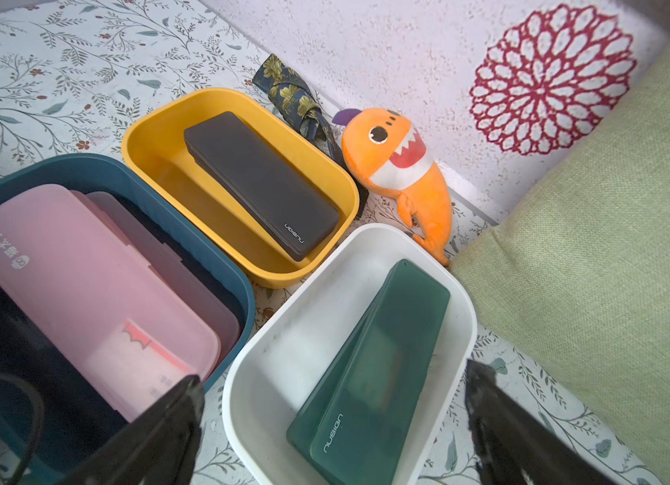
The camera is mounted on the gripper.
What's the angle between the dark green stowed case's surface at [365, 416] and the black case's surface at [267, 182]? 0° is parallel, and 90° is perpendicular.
4°
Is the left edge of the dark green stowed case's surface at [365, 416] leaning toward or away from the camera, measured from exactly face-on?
toward the camera
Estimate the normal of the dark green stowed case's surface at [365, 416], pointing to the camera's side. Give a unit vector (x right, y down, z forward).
(0.30, -0.49, -0.82)
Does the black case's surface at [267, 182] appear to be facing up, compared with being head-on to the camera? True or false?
true
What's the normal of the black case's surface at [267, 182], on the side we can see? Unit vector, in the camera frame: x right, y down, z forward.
(0.24, -0.45, -0.86)
